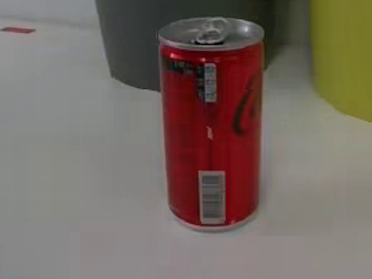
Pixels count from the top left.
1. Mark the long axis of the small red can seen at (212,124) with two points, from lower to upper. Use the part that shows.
(215,228) and (209,18)
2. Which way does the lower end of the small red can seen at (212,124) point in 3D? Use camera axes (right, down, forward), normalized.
[0.04, 0.90, 0.44]
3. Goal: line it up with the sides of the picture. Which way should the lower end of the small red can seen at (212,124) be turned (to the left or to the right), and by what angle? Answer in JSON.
{"turn": "left", "degrees": 1}
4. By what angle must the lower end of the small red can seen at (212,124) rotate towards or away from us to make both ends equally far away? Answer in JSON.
{"turn": "towards", "degrees": 26}
